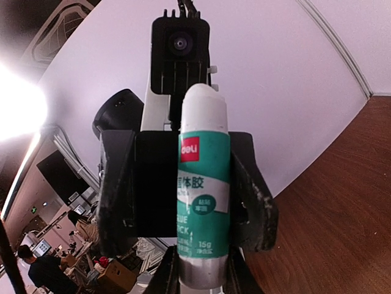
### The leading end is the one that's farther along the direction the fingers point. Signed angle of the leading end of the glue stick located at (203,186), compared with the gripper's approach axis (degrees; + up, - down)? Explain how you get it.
Ends: upper (203,84); lower (203,289)
Axis, lower to upper (right, down, forward): (0.00, -0.99, 0.17)
Fingers: (0.02, -0.41, 0.91)
Result: 56

